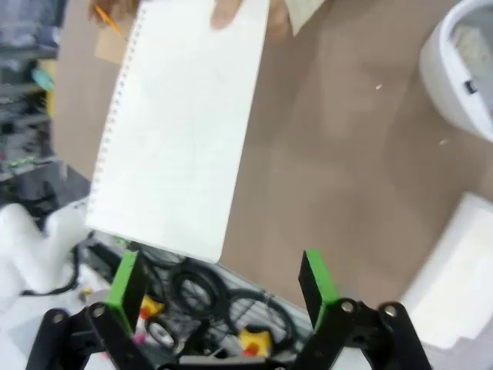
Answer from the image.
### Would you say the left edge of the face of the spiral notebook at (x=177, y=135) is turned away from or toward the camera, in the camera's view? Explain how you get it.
Normal (right, down, forward): x=-0.13, y=-0.11, z=-0.98
Result: away from the camera

